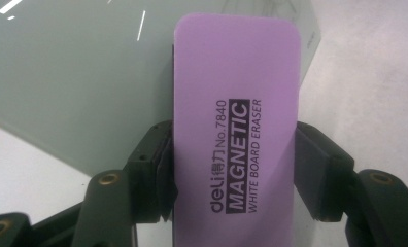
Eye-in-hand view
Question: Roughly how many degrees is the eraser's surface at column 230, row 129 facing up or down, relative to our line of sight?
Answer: 0 deg.

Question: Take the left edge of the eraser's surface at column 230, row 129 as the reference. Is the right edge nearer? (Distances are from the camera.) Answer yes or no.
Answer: No.

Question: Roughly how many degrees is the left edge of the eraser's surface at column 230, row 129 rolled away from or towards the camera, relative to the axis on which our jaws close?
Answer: Towards by 6 deg.

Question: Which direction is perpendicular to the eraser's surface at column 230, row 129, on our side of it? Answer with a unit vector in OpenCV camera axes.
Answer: (0.08, -0.02, -1.00)

